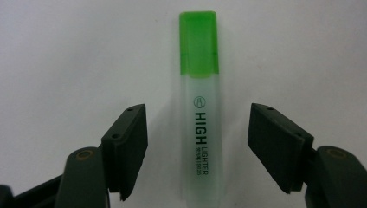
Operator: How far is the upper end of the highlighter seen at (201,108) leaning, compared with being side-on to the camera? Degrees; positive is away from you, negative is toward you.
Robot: -1
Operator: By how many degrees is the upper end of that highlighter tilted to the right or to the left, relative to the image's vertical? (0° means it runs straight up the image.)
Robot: 1° to the left
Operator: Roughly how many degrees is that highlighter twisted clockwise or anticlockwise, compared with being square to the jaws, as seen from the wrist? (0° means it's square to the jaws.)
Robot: 1° anticlockwise
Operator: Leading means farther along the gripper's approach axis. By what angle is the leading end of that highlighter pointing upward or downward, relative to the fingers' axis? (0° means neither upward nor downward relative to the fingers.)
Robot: 72° upward
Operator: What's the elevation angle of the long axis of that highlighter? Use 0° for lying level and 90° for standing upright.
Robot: 2°
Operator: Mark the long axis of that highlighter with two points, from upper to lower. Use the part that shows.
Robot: (199,11) and (202,207)
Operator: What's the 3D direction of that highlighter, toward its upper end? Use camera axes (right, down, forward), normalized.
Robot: [-0.02, -1.00, 0.01]
